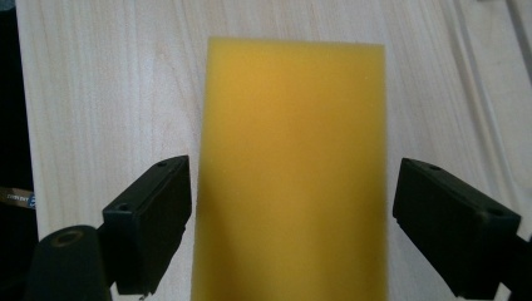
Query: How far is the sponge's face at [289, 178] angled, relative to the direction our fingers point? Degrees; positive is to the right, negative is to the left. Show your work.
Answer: Normal (right, down, forward): x=0.01, y=-0.09, z=-1.00
Fingers: x=-0.01, y=-0.31, z=0.95
Result: 0
